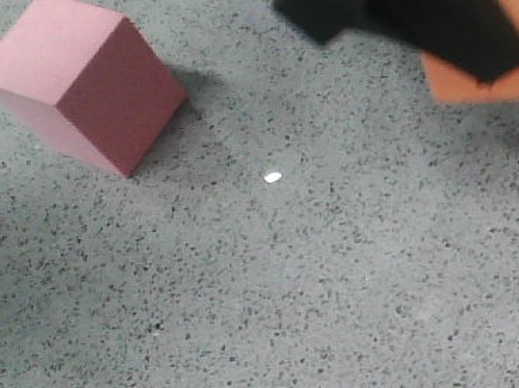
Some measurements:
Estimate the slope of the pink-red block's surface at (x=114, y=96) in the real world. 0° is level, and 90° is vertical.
89°.
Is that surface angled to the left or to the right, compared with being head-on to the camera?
Right.
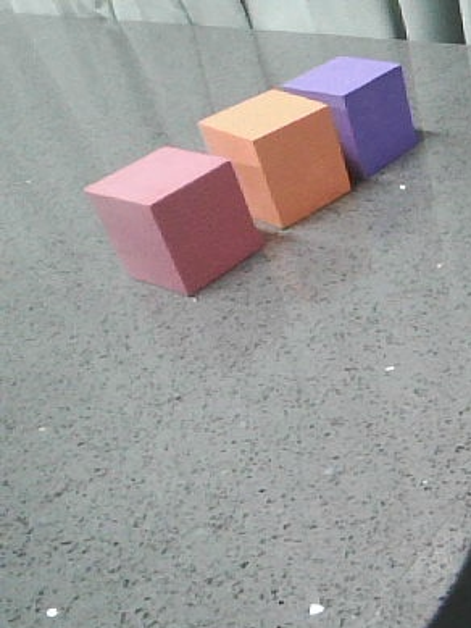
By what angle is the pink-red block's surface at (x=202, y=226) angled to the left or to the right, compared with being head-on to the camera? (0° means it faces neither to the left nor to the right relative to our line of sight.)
38° right.
